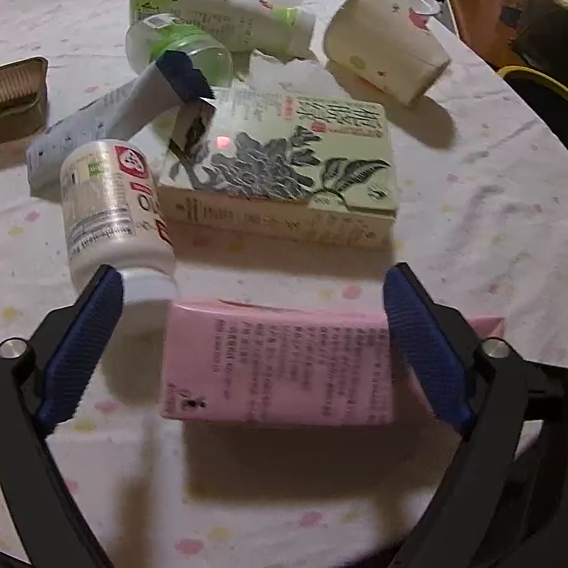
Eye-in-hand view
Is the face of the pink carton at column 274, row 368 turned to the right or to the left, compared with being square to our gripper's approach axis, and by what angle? Right by 1 degree
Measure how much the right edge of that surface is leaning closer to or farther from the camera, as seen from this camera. Farther by 5 degrees
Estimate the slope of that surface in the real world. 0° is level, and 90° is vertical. 14 degrees
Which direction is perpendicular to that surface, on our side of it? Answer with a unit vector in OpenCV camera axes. (0.12, -0.17, -0.98)
